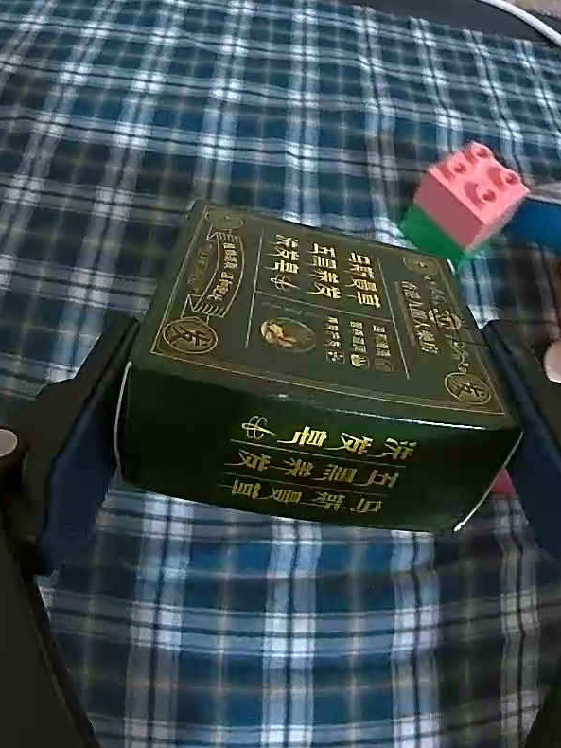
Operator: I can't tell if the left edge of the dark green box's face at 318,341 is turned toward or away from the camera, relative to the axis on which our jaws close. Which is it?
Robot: toward the camera
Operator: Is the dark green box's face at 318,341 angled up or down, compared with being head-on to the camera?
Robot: up
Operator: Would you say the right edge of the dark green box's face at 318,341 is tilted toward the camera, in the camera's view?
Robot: no
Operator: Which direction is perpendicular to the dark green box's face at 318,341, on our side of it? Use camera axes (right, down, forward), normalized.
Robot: (0.20, -0.75, -0.64)
